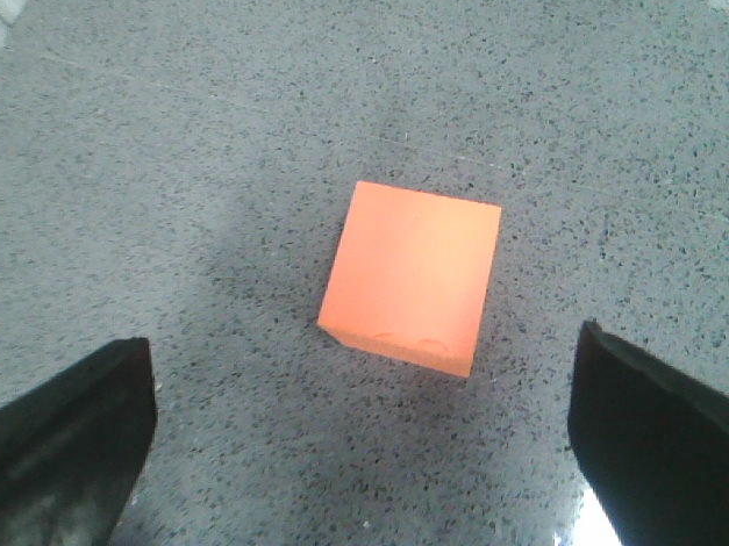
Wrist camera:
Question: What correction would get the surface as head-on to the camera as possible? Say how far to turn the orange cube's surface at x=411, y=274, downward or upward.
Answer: Turn it downward by 14°.

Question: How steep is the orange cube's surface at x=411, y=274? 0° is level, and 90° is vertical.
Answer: 1°.

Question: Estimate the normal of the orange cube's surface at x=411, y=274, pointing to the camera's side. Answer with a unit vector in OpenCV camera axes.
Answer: [-0.17, -0.25, -0.95]

